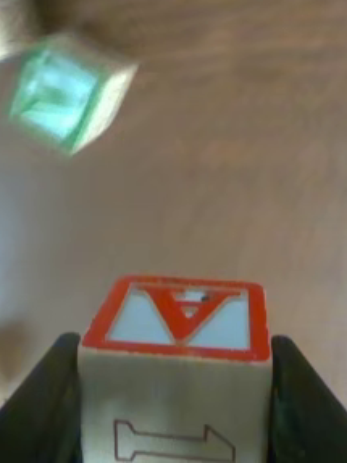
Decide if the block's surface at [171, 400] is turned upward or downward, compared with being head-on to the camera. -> Down
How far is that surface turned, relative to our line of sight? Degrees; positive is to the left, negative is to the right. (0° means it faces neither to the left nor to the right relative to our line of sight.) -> 11
